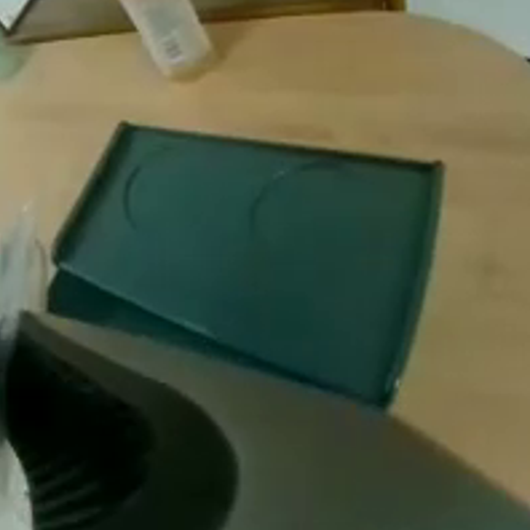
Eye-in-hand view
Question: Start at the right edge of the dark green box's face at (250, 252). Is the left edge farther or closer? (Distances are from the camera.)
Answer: farther

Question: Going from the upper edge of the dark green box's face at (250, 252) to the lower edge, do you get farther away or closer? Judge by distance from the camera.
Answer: closer

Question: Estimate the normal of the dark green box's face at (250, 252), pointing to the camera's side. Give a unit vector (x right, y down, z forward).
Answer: (-0.14, -0.33, -0.93)

